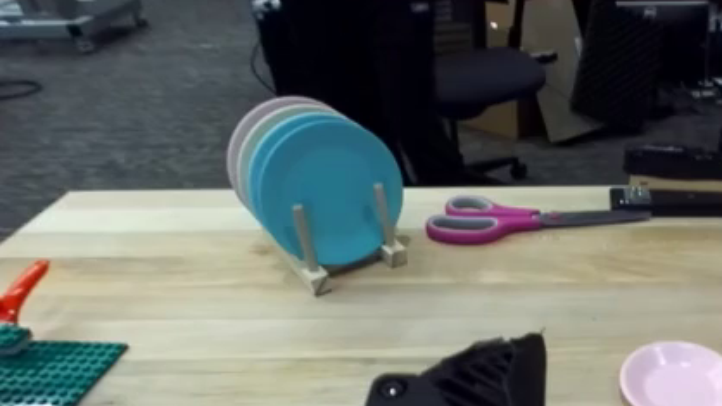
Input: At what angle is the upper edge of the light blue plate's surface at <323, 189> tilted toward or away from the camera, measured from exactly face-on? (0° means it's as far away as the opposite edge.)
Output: toward the camera by 10 degrees
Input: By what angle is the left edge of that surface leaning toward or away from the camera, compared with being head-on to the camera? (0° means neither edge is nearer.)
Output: toward the camera by 20 degrees
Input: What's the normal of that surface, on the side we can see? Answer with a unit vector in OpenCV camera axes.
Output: [0.38, 0.18, -0.91]
